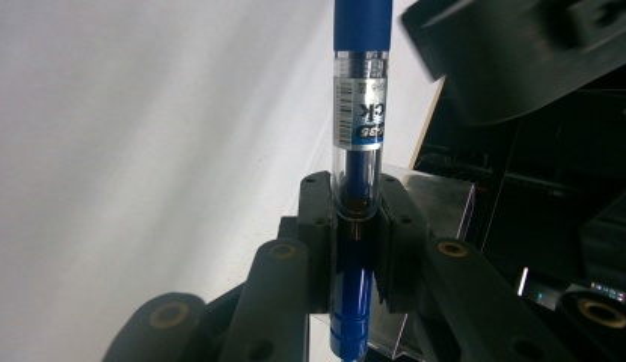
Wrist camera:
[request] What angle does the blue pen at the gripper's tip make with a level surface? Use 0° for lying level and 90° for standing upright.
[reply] 5 degrees
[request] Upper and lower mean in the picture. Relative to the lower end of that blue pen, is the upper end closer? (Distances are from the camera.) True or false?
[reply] true
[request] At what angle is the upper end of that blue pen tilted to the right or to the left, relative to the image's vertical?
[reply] 3 degrees right
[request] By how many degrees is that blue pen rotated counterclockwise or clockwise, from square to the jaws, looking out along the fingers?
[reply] 0 degrees
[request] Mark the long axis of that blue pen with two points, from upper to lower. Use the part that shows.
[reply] 363,0 and 346,360
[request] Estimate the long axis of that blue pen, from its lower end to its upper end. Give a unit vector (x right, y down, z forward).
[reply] x=0.01, y=-0.96, z=-0.27
